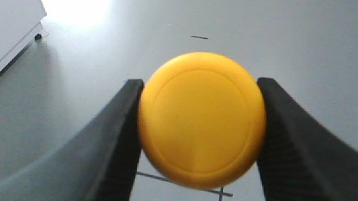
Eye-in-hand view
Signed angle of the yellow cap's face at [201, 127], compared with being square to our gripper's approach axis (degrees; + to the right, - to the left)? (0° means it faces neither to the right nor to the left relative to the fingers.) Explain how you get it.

Normal (right, down, forward): (-0.06, -0.02, -1.00)
Fingers: (0.04, -0.57, 0.82)
Result: -2

